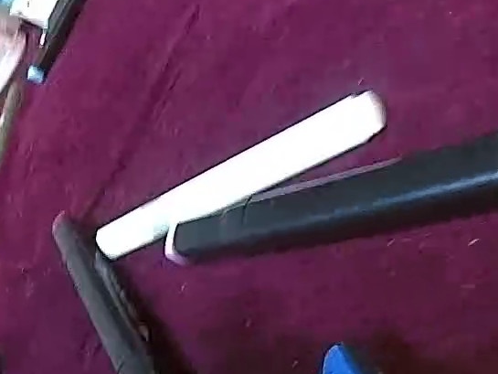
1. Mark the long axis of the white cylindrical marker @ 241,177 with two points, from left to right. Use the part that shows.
97,246 and 384,107
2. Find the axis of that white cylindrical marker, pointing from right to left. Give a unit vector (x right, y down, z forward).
[-0.73, 0.34, 0.59]
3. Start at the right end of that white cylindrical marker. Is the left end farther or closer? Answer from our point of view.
farther
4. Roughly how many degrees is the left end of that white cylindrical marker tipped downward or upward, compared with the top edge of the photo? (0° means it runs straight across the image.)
26 degrees downward
